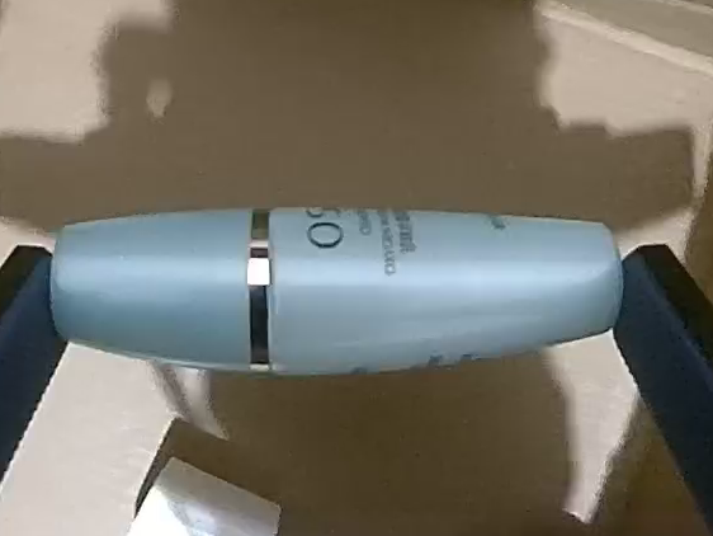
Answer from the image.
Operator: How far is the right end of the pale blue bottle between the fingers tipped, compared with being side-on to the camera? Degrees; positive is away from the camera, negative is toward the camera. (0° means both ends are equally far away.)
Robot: 5
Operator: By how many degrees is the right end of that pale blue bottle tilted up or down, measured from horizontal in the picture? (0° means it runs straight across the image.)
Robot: 0 degrees
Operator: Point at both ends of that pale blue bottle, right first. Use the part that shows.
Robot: column 623, row 282 and column 47, row 285
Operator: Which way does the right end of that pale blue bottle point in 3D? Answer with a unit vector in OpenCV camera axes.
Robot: (1.00, -0.01, 0.10)
